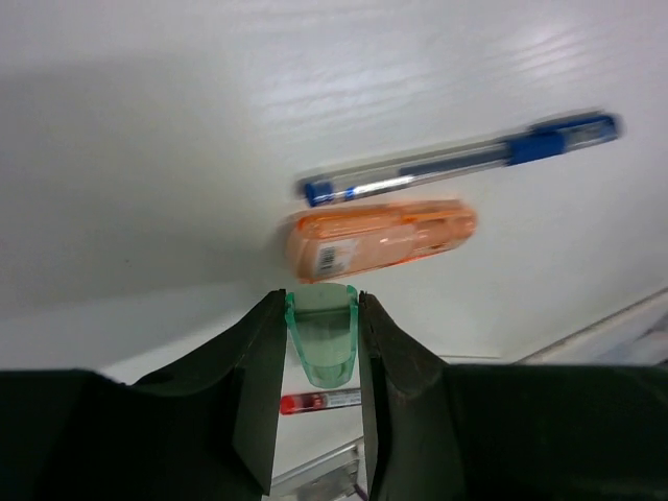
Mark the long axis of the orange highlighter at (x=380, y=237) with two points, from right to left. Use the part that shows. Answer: (x=476, y=218) and (x=287, y=254)
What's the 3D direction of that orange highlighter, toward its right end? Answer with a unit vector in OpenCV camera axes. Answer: [0.88, -0.17, 0.45]
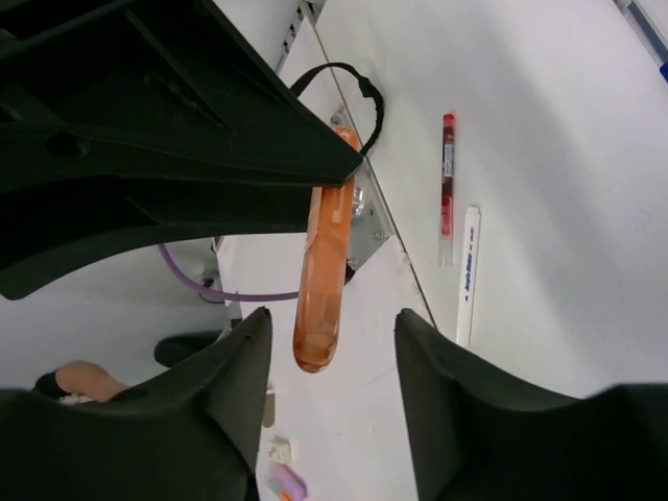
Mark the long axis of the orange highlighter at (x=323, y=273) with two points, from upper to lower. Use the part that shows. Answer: (x=332, y=175) and (x=313, y=372)
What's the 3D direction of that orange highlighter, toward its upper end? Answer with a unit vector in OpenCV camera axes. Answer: [0.08, -0.93, 0.36]
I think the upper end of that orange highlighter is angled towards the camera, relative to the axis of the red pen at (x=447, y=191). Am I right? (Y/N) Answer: N
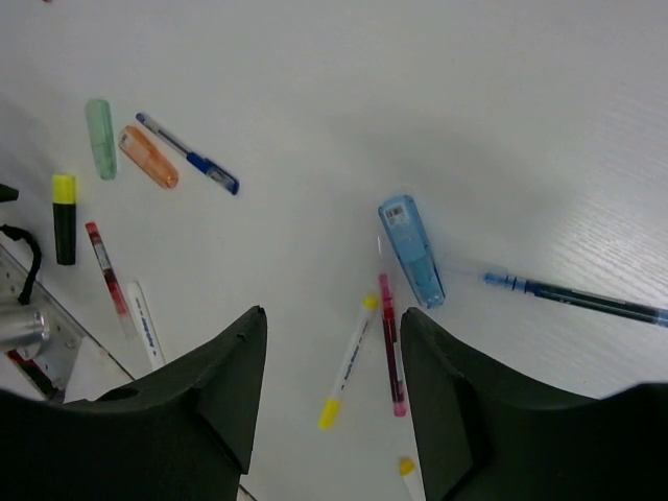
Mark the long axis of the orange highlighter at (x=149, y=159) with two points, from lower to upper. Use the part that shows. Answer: (x=175, y=185) and (x=121, y=130)
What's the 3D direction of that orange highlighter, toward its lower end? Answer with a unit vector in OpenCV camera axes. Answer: [0.71, 0.67, -0.23]
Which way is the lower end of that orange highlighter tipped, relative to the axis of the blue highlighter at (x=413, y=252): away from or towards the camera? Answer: towards the camera
